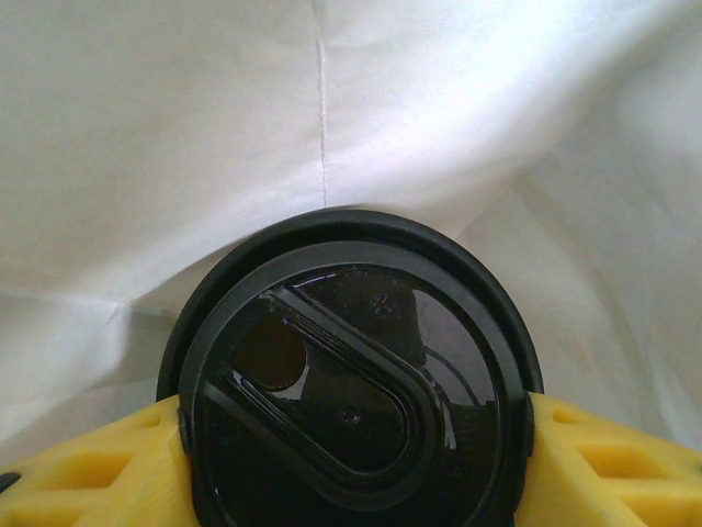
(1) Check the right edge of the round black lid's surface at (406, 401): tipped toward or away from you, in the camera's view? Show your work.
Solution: Normal (right, down, forward): x=0.07, y=-0.24, z=-0.97
Result: Away
